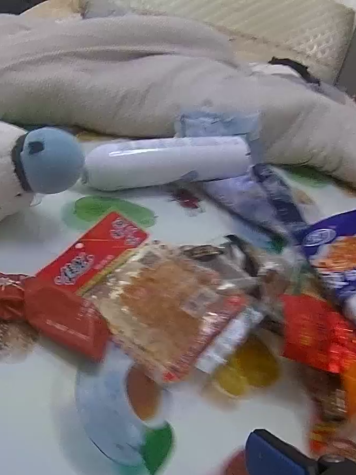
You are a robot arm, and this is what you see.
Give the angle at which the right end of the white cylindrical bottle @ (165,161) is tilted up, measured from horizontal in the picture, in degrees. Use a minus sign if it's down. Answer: 5
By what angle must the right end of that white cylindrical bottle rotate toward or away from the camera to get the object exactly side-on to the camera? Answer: Turn it toward the camera by 22 deg
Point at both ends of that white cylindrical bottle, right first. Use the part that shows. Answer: (250,156) and (81,171)
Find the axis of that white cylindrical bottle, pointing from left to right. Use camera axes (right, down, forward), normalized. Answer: (0.92, -0.15, 0.37)
